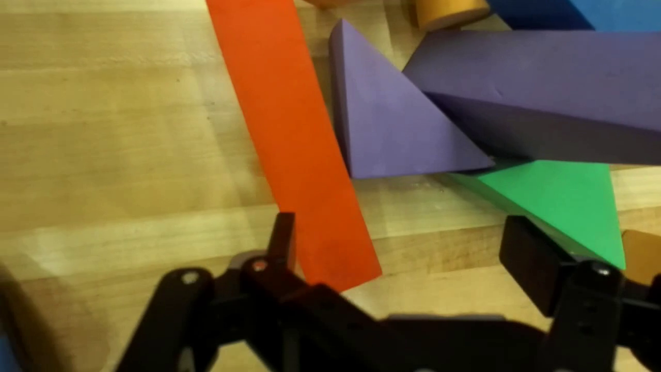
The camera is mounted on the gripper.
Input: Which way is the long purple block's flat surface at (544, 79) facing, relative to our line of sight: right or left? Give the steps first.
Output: Normal (right, down, forward): [-0.67, -0.42, -0.61]
Result: left
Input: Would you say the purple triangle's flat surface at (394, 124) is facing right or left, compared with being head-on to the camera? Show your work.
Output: Normal (right, down, forward): [0.14, 0.06, -0.99]
Result: right
